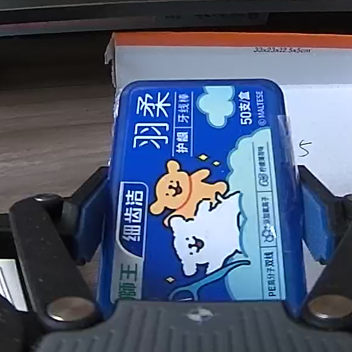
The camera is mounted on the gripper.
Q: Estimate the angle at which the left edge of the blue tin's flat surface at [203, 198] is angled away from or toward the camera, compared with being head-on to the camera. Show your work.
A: Normal (right, down, forward): (-0.08, -0.42, -0.90)
Result: Away by 2 degrees.
